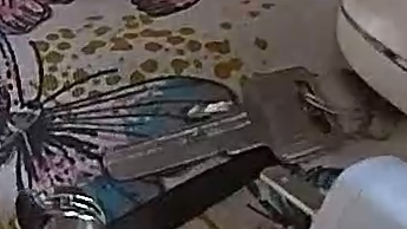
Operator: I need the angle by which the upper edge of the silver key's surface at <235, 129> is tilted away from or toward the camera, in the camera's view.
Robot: 48° away
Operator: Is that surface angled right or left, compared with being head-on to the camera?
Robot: right
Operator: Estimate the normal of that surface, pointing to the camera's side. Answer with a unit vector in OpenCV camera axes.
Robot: x=0.15, y=-0.74, z=-0.65
